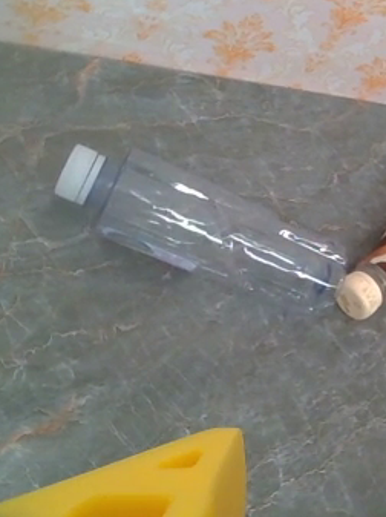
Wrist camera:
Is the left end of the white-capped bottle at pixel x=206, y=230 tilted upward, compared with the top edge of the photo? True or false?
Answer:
true
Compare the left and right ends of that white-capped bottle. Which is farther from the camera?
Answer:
the right end
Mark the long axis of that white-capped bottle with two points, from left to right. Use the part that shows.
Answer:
x=64, y=167 and x=339, y=289
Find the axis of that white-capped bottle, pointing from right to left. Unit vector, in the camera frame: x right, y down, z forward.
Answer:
(-0.91, -0.40, -0.15)
